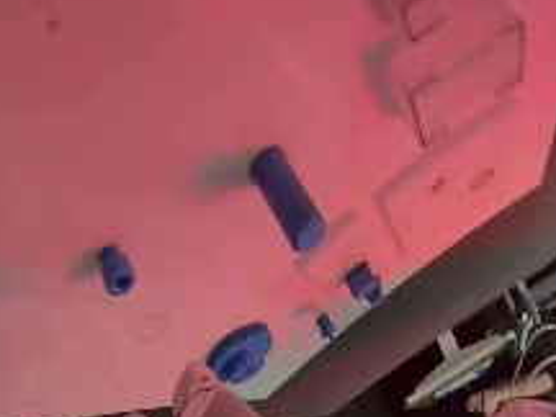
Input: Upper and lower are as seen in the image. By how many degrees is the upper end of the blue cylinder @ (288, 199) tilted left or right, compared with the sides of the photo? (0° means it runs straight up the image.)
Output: Left by 30°.
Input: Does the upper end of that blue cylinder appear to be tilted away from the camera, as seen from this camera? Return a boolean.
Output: True
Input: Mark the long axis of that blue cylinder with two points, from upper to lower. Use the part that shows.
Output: (260, 154) and (314, 245)
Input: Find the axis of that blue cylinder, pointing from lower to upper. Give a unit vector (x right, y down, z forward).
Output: (-0.46, -0.68, 0.57)
